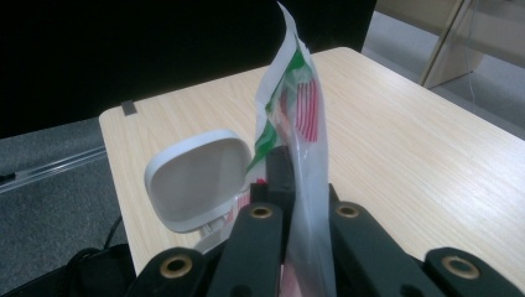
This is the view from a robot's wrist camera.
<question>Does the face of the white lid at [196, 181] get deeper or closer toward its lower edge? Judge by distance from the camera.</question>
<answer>deeper</answer>
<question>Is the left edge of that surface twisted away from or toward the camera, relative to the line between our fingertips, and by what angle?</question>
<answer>toward by 35°</answer>
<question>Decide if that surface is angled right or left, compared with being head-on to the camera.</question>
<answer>right</answer>
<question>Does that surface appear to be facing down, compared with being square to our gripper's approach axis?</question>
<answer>yes</answer>
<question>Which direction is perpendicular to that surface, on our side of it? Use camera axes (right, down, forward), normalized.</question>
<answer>[0.57, 0.57, -0.59]</answer>
